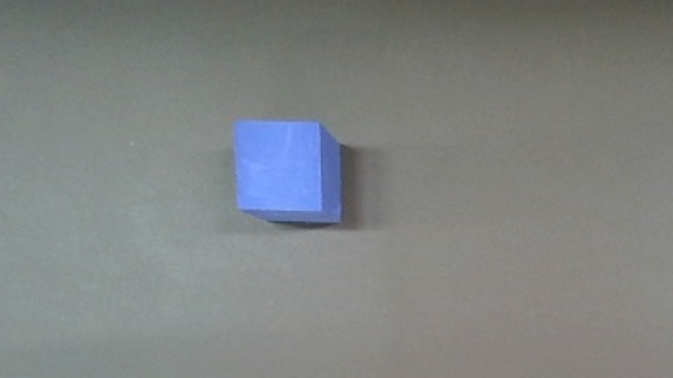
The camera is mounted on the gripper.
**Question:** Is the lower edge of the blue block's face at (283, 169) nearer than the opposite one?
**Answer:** yes

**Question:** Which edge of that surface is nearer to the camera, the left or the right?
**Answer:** right

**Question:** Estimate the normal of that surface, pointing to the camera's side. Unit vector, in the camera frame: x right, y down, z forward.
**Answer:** (-0.21, -0.14, -0.97)

